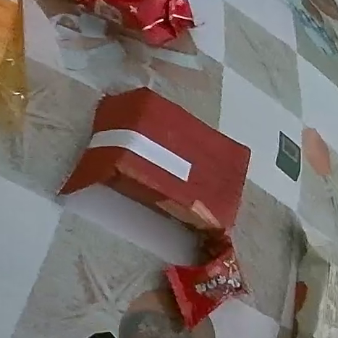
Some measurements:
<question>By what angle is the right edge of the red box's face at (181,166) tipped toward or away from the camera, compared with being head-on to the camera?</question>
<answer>away by 34 deg</answer>
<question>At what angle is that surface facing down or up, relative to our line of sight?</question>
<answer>up by 16 deg</answer>
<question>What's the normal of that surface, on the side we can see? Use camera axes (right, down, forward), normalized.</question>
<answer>(0.51, -0.23, -0.83)</answer>
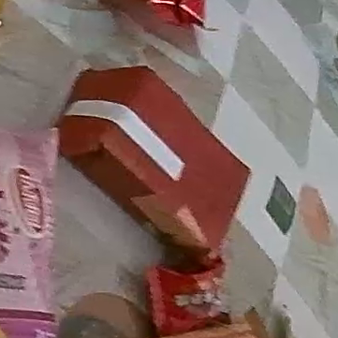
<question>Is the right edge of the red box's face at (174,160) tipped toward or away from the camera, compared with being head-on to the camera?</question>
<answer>away</answer>
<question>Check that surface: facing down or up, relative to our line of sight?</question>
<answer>up</answer>
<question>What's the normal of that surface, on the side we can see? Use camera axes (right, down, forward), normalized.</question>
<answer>(0.66, -0.20, -0.72)</answer>
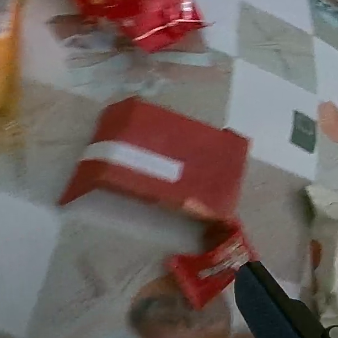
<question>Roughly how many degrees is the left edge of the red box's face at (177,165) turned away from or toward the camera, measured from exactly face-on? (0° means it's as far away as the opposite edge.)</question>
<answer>toward by 19 deg</answer>
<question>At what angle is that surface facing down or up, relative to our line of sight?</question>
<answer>up by 11 deg</answer>
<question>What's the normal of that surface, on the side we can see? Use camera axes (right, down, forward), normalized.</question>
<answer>(0.29, -0.18, -0.94)</answer>
